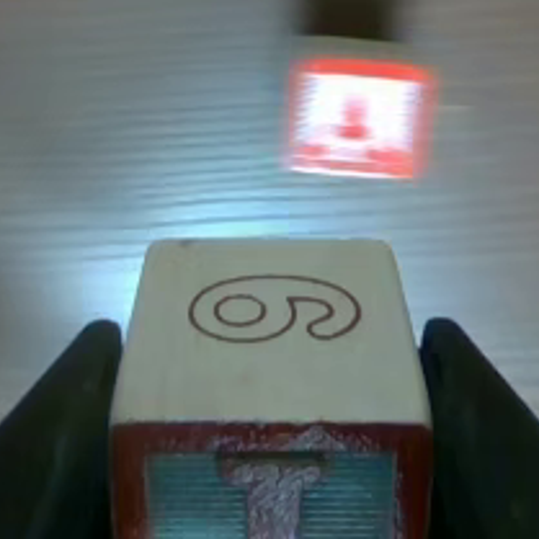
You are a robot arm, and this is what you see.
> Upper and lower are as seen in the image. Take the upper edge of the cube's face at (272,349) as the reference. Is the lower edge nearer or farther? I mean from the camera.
Nearer.
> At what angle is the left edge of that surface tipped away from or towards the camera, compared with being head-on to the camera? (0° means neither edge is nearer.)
Away from the camera by 1 deg.
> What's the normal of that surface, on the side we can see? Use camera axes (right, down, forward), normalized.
x=-0.02, y=-0.82, z=-0.58
